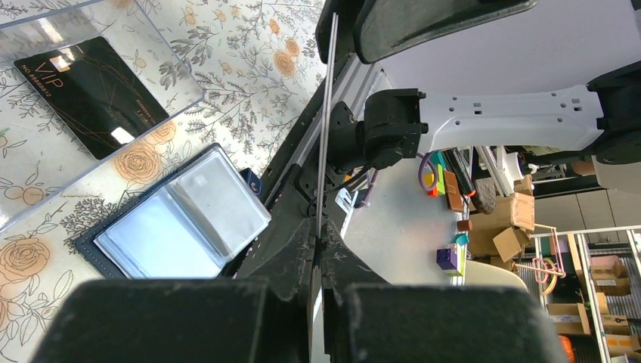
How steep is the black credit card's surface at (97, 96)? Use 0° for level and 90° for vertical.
2 degrees.
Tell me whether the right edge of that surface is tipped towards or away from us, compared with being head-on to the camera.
Away from us.
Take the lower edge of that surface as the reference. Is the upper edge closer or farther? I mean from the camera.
Farther.
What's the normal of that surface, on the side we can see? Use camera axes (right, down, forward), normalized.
(0.74, -0.24, -0.62)
